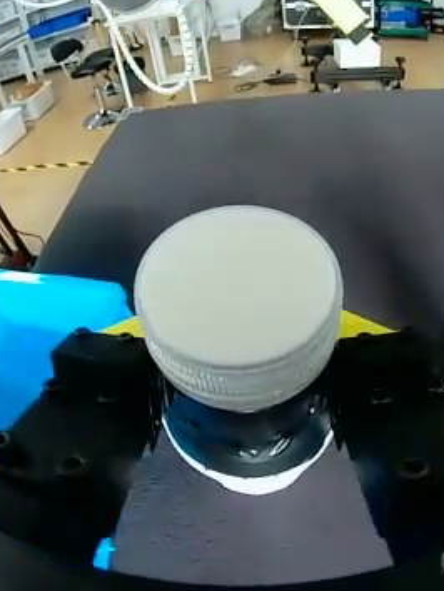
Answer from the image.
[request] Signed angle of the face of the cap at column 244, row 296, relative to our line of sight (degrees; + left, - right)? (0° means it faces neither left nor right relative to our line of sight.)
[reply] 1
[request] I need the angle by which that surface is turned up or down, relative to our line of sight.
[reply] Up by 23°.
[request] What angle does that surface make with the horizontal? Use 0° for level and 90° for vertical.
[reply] 12°.
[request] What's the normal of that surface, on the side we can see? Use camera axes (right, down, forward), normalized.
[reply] [-0.07, -0.40, -0.91]
